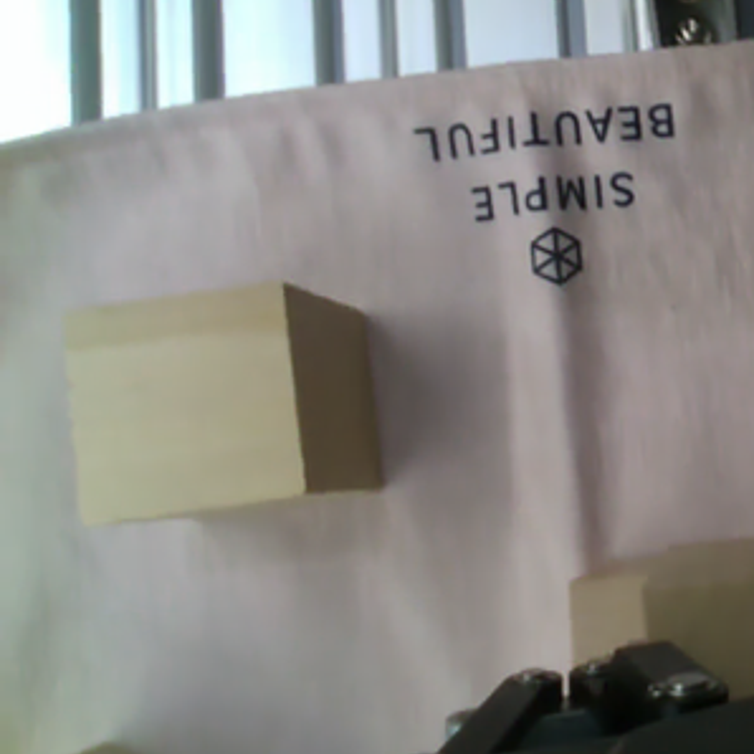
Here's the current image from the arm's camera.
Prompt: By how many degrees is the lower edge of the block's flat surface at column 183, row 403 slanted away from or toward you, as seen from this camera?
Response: Toward by 3°

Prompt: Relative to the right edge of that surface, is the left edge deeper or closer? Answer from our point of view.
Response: Deeper

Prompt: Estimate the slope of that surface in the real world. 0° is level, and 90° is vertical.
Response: 1°

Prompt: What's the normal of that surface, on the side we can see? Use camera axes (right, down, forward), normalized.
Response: x=-0.35, y=-0.07, z=-0.93

